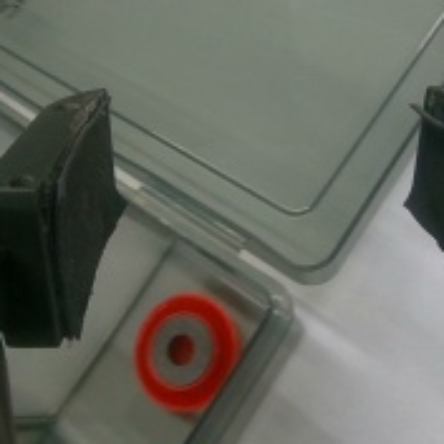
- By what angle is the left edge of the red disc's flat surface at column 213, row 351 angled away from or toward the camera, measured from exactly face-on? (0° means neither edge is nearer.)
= away from the camera by 19°
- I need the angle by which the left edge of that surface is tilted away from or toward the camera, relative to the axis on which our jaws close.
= away from the camera by 18°
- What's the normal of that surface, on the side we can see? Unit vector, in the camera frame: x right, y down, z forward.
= [-0.31, -0.29, -0.91]
